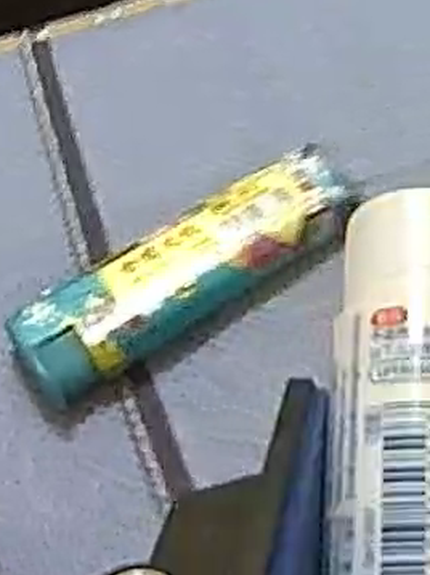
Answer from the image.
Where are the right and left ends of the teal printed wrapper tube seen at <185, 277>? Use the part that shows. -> <349, 177> and <22, 378>
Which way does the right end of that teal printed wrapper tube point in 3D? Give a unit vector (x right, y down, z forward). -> [0.82, -0.51, 0.27]
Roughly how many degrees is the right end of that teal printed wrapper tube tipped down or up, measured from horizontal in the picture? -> up by 32°
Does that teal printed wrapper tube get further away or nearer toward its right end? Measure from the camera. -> further away
